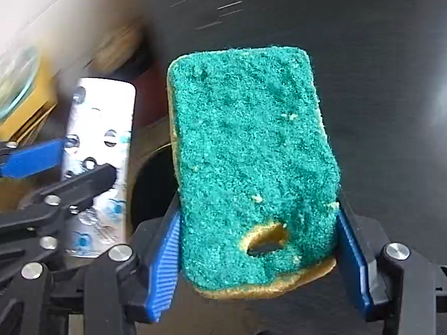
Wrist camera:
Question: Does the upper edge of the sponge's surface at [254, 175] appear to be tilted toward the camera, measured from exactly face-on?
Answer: no

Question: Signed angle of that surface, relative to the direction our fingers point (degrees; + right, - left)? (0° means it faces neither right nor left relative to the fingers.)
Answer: 3

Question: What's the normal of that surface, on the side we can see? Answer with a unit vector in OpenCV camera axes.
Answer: (-0.06, -0.29, -0.95)

